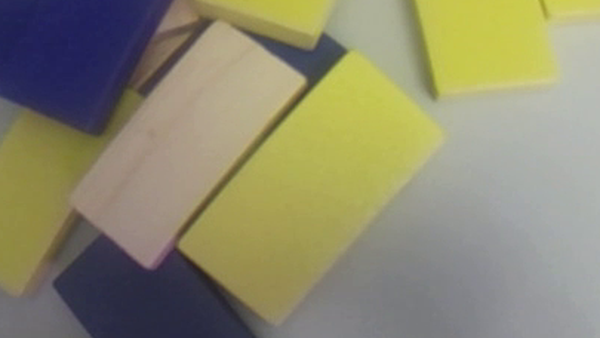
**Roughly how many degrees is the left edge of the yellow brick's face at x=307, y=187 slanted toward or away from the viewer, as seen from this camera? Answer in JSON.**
{"direction": "toward", "degrees": 2}

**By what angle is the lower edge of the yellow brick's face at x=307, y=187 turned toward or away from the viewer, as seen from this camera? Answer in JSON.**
{"direction": "toward", "degrees": 1}

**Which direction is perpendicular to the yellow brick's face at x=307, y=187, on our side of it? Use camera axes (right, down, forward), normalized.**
x=0.02, y=-0.05, z=-1.00

